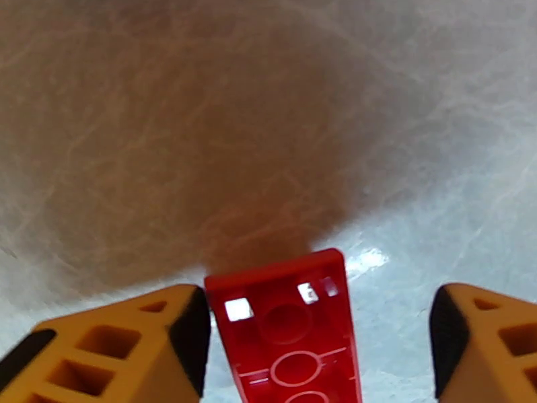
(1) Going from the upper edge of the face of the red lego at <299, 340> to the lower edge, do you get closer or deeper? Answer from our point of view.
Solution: Deeper.
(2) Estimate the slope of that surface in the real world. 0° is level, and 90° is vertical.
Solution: 3 degrees.
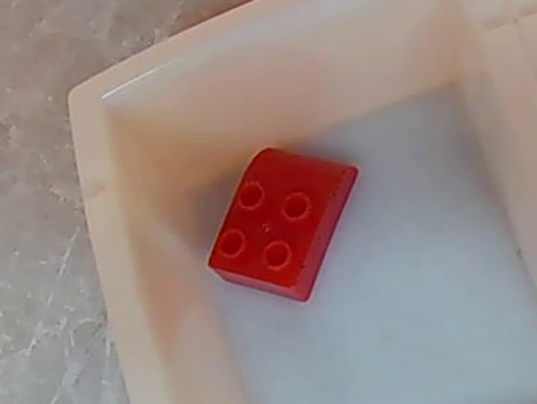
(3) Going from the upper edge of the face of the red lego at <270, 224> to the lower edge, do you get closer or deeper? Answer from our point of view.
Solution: Closer.
